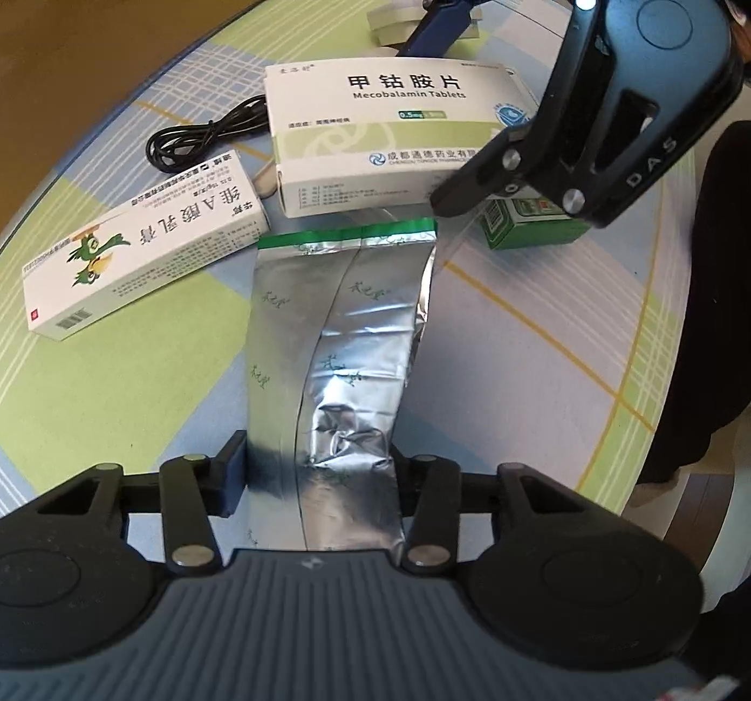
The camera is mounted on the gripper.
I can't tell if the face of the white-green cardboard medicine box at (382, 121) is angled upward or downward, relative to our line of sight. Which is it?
up
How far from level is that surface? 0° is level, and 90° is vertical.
1°
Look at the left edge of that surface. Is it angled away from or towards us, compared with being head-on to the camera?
towards
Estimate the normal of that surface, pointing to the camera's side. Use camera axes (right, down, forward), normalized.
(0.13, -0.20, -0.97)
